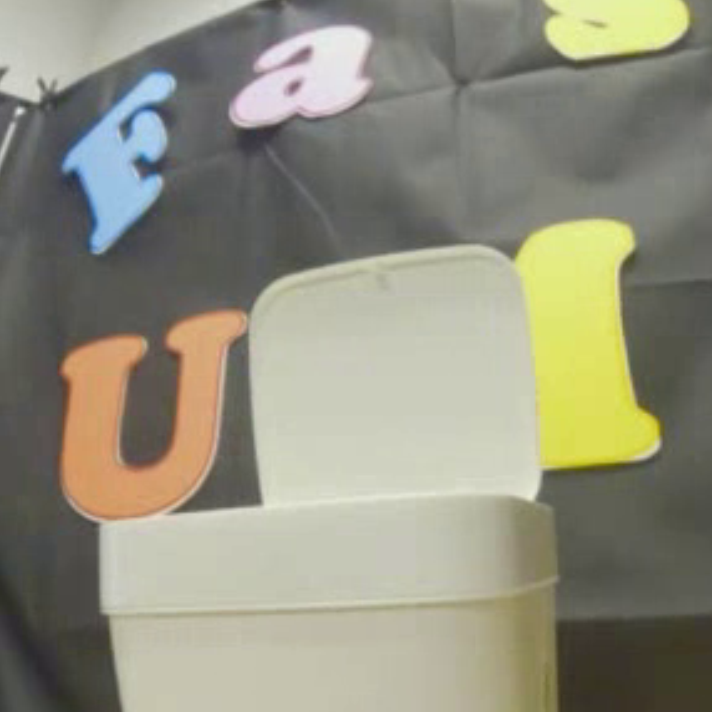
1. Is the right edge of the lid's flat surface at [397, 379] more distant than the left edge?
No.
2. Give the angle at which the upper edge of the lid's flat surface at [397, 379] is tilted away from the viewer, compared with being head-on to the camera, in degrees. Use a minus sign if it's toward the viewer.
13
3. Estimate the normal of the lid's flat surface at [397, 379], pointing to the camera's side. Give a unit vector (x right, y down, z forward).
[-0.39, -0.24, -0.89]
